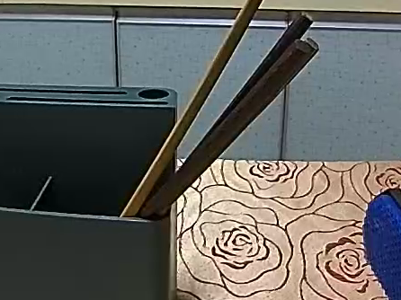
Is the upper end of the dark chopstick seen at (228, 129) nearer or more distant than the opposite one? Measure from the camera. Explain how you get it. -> Ends: upper (310, 38); lower (144, 217)
Axis, lower to upper (right, down, forward): (0.56, -0.60, -0.57)
Result: Nearer
